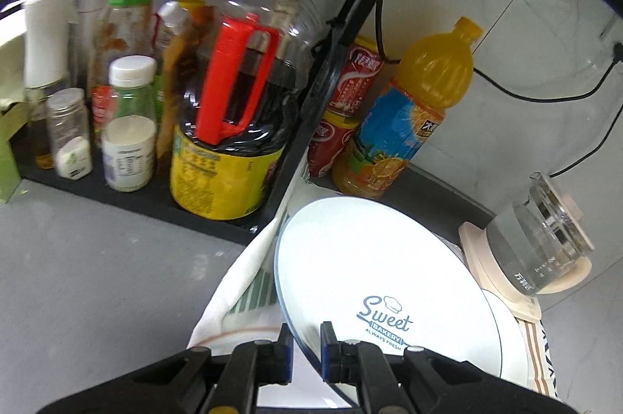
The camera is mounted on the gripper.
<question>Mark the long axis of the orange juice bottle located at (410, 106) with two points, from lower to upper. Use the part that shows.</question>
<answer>(348, 196) and (469, 20)</answer>
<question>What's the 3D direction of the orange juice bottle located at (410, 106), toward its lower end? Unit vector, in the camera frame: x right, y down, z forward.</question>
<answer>(-0.41, 0.70, 0.58)</answer>
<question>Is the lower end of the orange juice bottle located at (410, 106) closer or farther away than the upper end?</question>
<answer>Farther away.</answer>
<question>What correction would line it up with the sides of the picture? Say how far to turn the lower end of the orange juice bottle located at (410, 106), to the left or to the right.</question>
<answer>Turn it right by 35°.</answer>
